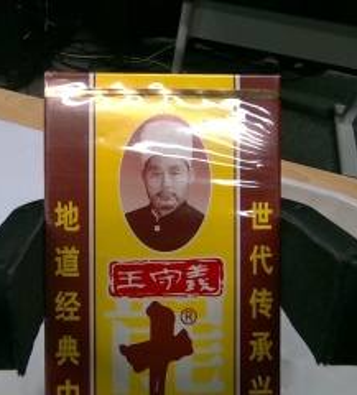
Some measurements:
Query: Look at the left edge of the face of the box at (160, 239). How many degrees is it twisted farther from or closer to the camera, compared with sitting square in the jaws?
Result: 1 degree closer to the camera
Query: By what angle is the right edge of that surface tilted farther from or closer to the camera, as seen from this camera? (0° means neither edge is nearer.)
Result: 6 degrees farther from the camera
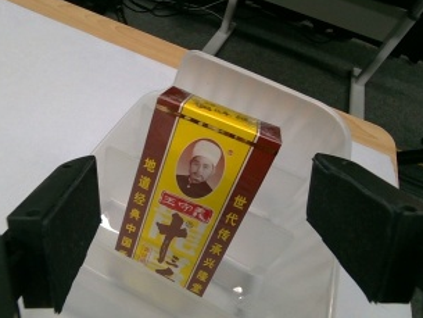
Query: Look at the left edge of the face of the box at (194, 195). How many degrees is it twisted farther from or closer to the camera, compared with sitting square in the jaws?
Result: 15 degrees farther from the camera
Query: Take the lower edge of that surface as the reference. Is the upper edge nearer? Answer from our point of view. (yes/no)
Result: Yes
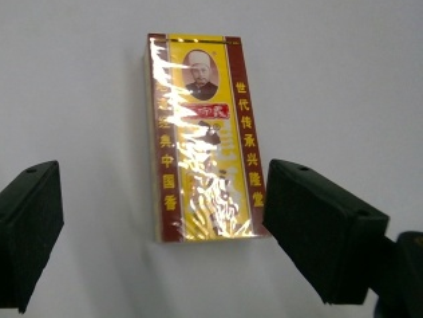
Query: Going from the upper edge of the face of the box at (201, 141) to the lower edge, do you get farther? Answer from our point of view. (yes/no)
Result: No
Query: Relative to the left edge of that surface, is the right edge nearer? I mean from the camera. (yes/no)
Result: No
